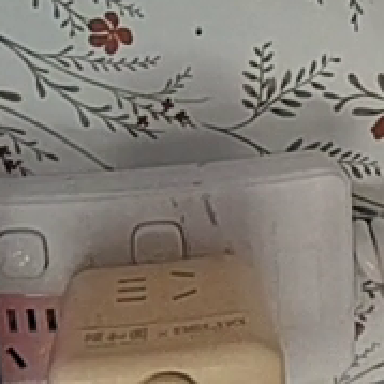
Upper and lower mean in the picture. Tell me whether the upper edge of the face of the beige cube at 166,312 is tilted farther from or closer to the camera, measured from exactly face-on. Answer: farther
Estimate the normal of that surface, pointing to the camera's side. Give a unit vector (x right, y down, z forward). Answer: x=-0.10, y=-0.94, z=-0.34
